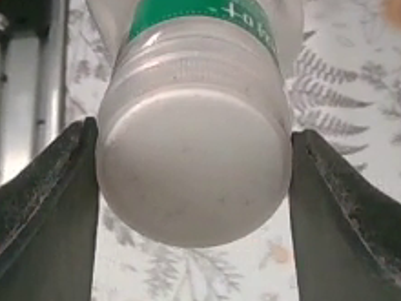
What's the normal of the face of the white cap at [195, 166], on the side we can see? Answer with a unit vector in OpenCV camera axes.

[0.02, 0.51, -0.86]

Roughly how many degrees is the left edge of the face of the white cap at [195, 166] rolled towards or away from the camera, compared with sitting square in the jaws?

Towards by 2°.

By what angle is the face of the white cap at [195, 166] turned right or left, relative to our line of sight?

Right by 1°.

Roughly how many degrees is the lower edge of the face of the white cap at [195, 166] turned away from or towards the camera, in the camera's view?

Away by 32°.

